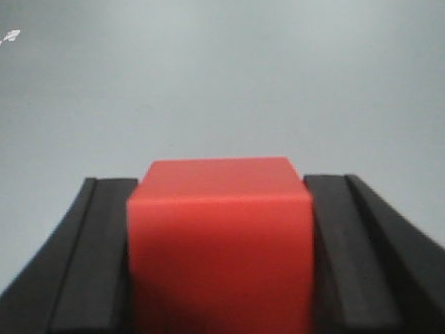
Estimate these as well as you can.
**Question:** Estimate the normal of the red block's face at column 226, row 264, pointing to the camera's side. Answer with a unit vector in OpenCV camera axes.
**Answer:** [0.07, 0.37, -0.93]

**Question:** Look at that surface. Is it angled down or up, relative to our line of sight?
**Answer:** down

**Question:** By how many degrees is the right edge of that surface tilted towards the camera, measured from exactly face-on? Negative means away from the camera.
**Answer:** -5

